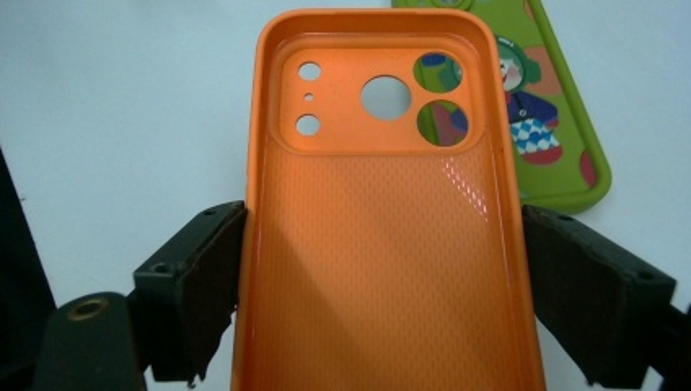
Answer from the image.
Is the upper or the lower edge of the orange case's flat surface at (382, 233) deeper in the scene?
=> the upper edge
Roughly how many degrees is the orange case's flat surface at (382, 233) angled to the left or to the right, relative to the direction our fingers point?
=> 0 degrees
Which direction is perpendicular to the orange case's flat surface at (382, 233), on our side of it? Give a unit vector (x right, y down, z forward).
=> x=0.00, y=-0.28, z=-0.96
